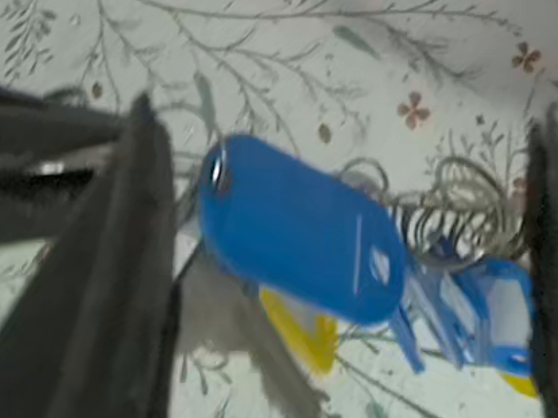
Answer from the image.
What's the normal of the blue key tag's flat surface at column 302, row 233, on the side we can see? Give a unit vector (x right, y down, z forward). (0.64, -0.12, -0.76)
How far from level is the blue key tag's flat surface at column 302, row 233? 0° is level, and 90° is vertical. 63°
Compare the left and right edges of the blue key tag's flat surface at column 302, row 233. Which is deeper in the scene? the right edge
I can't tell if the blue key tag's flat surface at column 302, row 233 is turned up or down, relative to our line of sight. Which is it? up
